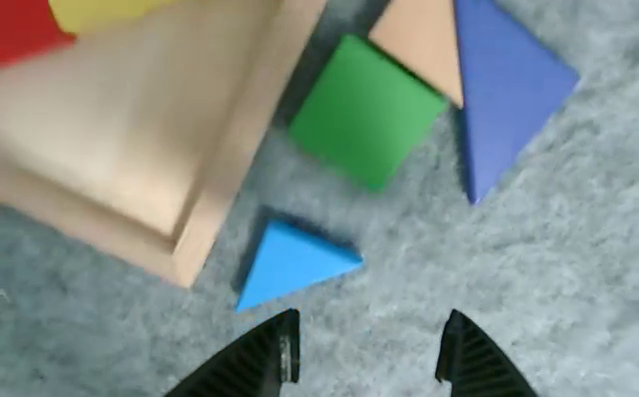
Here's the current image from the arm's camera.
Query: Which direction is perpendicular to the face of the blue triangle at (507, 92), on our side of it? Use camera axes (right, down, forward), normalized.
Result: x=0.00, y=0.27, z=-0.96
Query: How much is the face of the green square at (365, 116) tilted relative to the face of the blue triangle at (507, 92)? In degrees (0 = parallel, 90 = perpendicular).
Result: 4 degrees
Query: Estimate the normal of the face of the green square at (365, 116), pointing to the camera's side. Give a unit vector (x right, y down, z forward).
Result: x=-0.05, y=0.23, z=-0.97
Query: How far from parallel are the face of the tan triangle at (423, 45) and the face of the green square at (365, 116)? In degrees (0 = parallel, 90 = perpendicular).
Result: 3 degrees
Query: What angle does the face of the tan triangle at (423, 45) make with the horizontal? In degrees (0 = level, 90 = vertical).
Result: 3 degrees
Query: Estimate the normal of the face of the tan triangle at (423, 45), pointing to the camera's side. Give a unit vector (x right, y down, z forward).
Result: x=-0.01, y=0.19, z=-0.98
